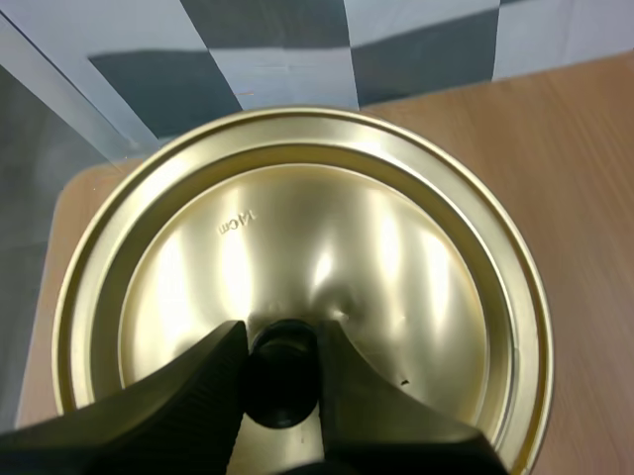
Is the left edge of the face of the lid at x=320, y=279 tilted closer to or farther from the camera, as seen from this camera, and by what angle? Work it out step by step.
Normal (right, down, forward): [-0.08, -0.09, -0.99]
Result: farther from the camera by 4 degrees
